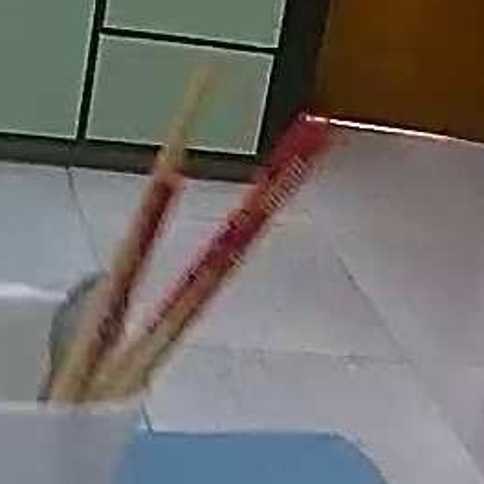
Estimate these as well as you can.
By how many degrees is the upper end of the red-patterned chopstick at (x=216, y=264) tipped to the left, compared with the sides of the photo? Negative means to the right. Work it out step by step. Ends: upper (x=326, y=118); lower (x=101, y=407)
Result: -38
